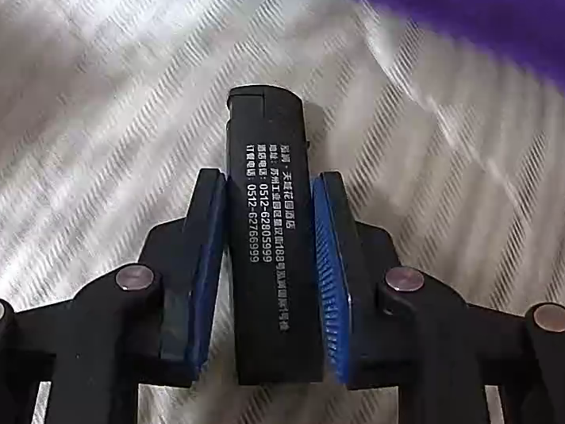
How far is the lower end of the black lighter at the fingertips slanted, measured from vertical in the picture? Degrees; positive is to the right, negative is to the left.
4
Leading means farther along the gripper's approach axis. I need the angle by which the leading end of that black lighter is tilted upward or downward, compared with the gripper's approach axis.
44 deg up.
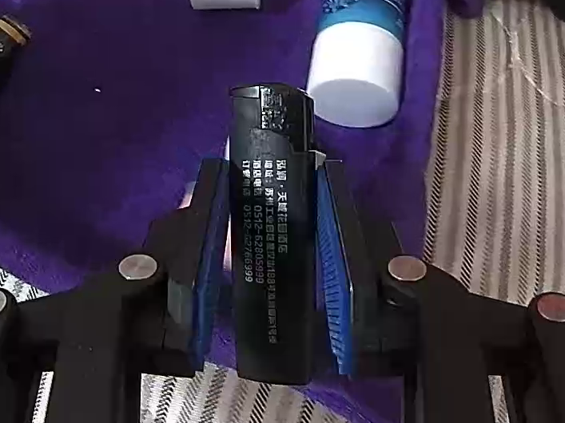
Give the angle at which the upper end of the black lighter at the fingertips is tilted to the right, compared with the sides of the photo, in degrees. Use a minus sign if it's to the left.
-4
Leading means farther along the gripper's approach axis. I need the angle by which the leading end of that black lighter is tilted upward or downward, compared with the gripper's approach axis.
53 deg up.
